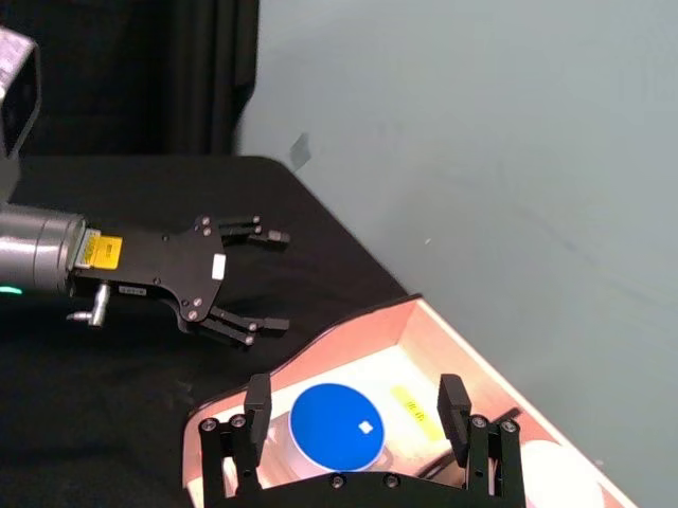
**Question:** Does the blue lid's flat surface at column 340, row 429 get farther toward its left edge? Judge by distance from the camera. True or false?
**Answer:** false

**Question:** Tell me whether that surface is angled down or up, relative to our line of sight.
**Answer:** up

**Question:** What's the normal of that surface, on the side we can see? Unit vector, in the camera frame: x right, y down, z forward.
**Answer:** x=0.15, y=-0.85, z=-0.50

